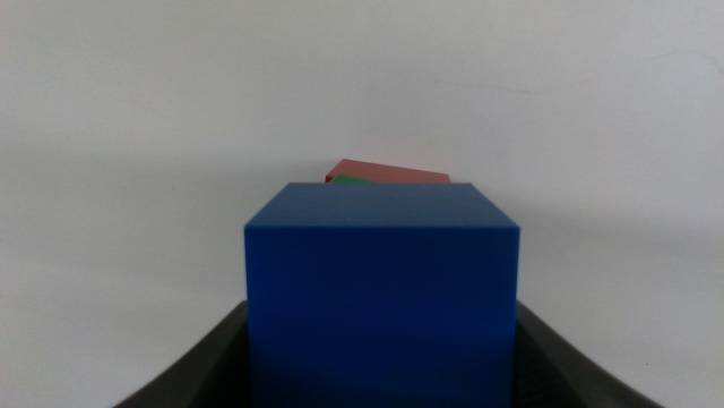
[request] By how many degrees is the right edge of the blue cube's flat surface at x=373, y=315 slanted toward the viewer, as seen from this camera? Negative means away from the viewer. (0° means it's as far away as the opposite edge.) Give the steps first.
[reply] Normal (right, down, forward): (0.01, 0.18, -0.98)
Result: -2
